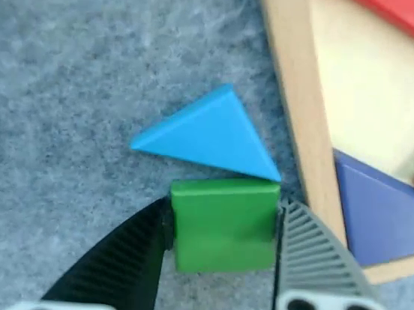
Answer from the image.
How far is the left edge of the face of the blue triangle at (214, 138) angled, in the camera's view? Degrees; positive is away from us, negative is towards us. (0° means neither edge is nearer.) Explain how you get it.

Normal (right, down, forward): x=0.02, y=0.43, z=-0.90
Result: -3

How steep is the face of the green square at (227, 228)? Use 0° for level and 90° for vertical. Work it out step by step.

Normal (right, down, forward): x=0.03, y=0.46, z=-0.89
Up: x=0.03, y=0.45, z=-0.89
Result: 0°

